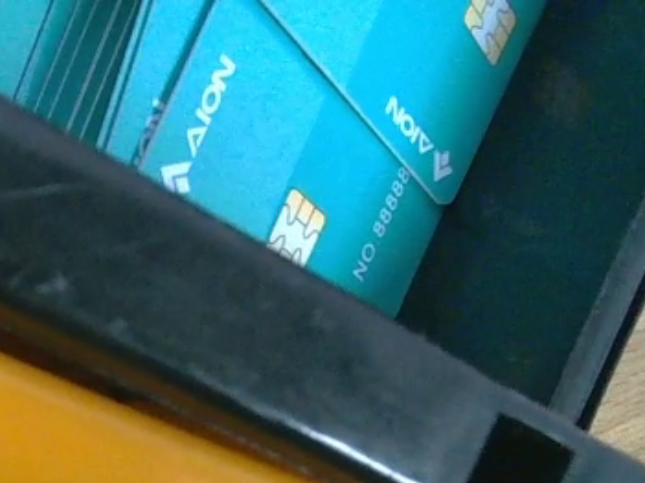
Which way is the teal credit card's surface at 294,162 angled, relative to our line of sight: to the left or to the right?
to the right
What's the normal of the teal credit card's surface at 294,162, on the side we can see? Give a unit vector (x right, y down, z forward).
x=0.71, y=0.09, z=-0.69
